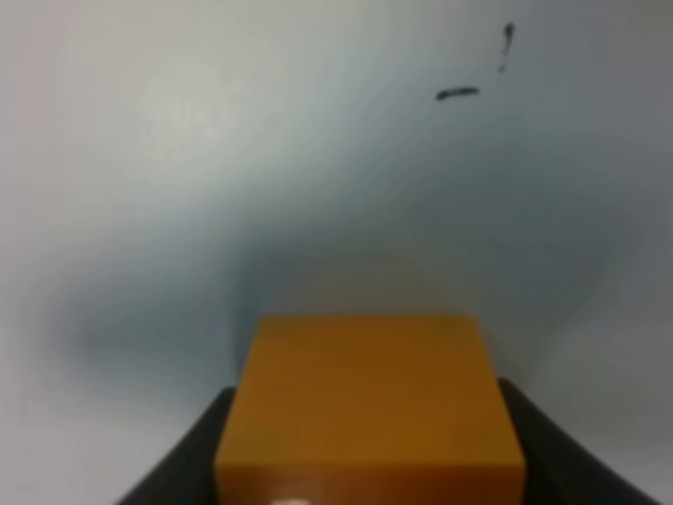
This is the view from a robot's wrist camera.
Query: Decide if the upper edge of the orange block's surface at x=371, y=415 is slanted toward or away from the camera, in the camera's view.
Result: away
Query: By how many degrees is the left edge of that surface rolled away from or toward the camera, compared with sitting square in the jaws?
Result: 1 degree away
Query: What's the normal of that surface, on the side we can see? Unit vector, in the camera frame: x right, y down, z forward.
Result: x=-0.02, y=-0.87, z=-0.48
